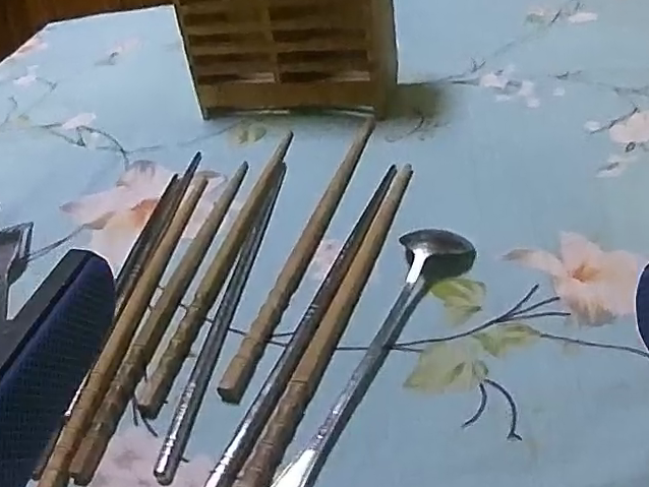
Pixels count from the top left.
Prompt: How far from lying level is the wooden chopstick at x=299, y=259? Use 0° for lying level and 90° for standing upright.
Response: 0 degrees

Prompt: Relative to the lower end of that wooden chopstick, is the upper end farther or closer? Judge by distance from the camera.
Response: farther

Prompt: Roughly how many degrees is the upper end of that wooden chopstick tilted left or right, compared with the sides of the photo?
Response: 28 degrees right

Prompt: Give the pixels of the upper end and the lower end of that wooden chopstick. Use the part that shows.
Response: x=373, y=117 and x=224, y=400

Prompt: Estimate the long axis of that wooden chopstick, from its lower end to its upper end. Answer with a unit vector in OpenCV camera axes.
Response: (0.30, -0.62, 0.72)

